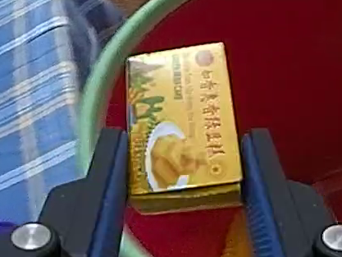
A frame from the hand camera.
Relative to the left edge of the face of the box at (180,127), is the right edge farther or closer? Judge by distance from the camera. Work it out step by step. Normal (right, down, forward): [-0.19, -0.43, -0.88]
Result: Closer.
